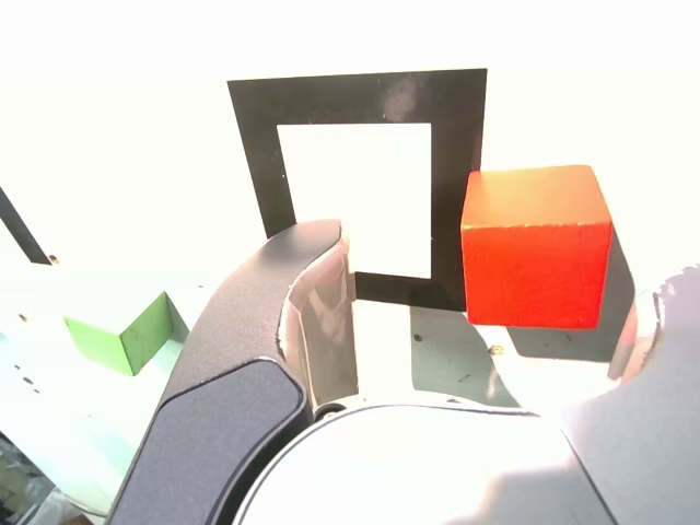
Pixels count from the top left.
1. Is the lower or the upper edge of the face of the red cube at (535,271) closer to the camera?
Upper.
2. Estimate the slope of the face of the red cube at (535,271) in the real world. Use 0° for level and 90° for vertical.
3°.
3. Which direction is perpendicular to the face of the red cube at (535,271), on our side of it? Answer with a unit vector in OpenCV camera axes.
(-0.29, 0.55, -0.79)
